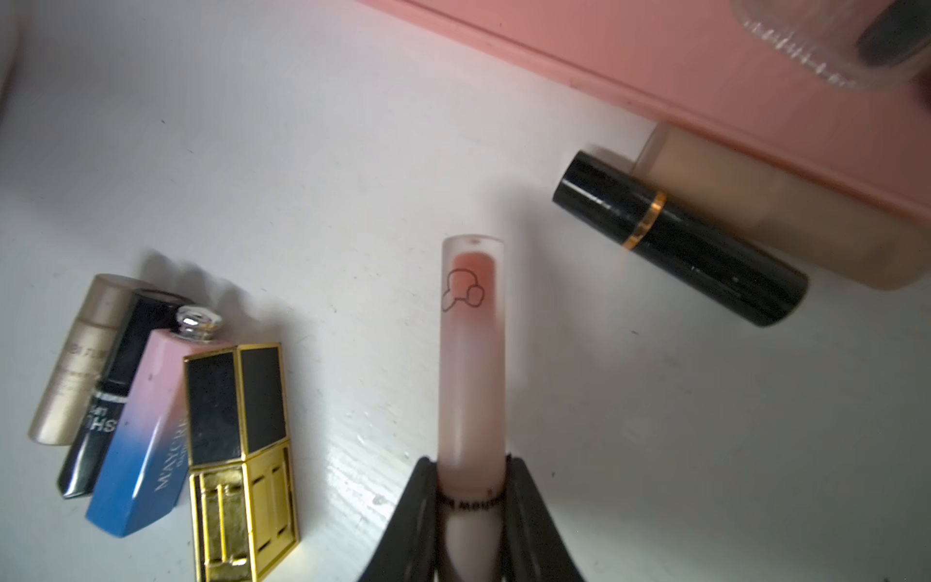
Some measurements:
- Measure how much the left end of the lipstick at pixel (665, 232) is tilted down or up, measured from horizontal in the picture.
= 31° up
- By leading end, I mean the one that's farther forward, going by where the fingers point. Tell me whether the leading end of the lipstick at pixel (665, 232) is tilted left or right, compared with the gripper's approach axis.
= left
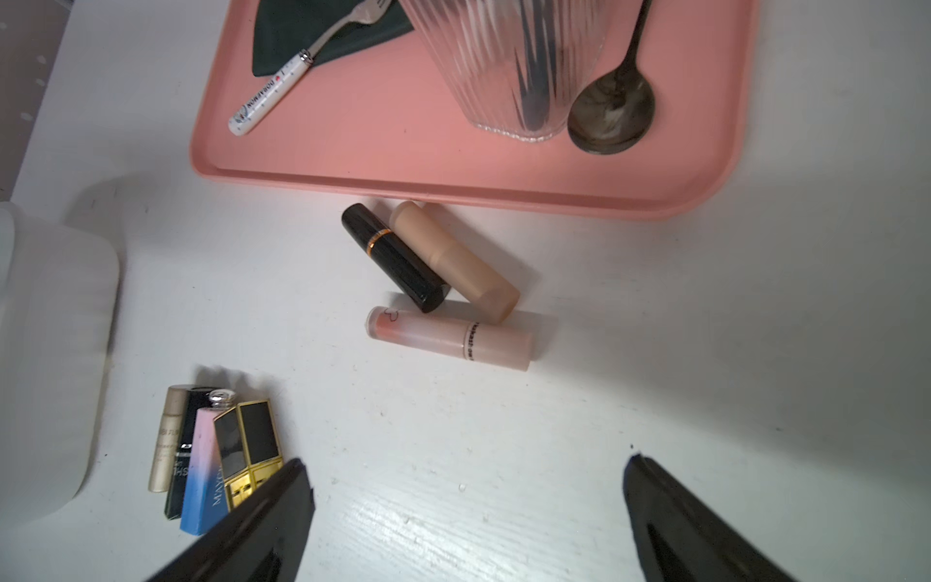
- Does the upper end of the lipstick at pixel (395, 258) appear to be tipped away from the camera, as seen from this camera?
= yes
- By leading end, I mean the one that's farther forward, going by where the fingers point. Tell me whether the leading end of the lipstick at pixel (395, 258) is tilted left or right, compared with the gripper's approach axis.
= left
